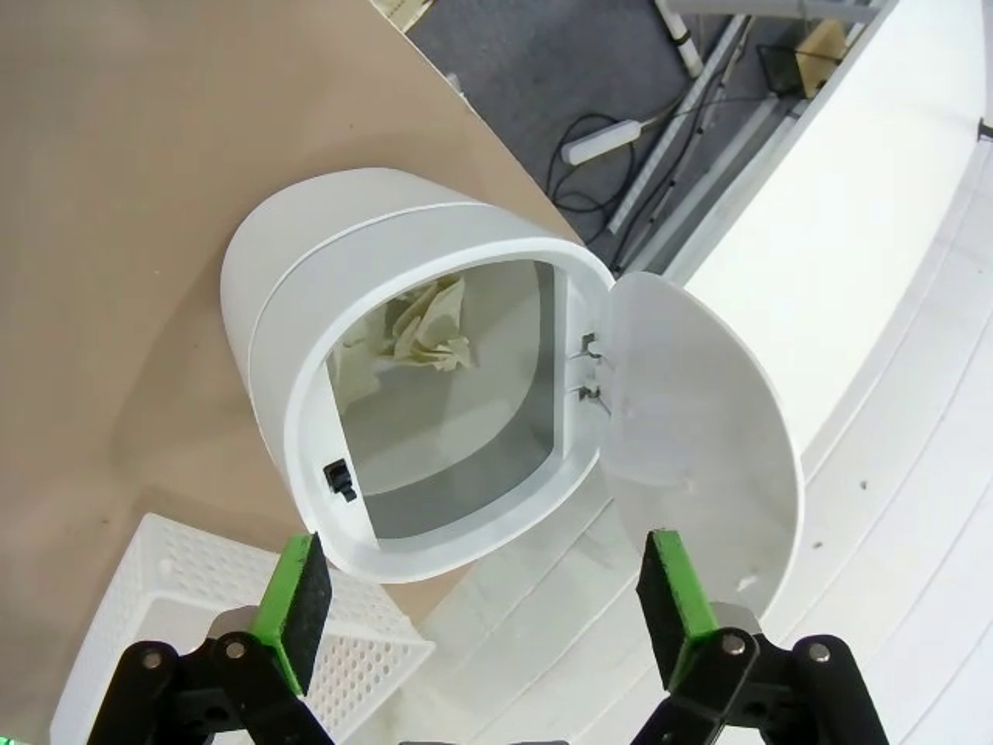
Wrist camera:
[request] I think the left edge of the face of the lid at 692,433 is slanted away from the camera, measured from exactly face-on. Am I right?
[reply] yes
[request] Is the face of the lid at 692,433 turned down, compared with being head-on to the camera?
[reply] yes
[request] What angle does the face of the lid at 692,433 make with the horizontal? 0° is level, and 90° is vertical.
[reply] 74 degrees
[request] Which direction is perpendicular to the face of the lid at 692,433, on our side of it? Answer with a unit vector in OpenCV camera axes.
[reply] x=-0.95, y=0.21, z=-0.21
